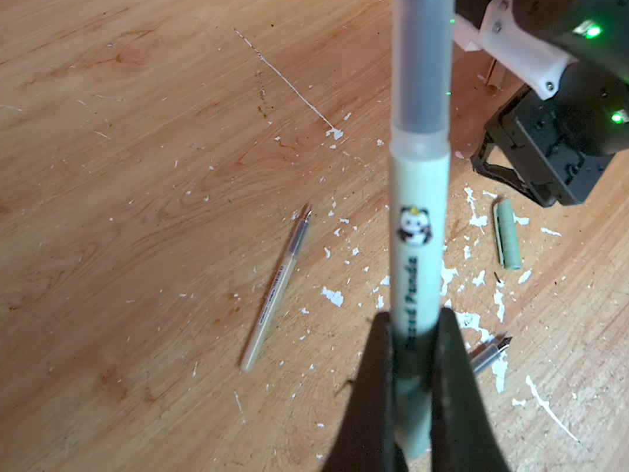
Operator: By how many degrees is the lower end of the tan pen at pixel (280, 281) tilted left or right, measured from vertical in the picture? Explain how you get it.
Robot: Ends: lower (244, 371); upper (310, 205)
Result: Left by 22°
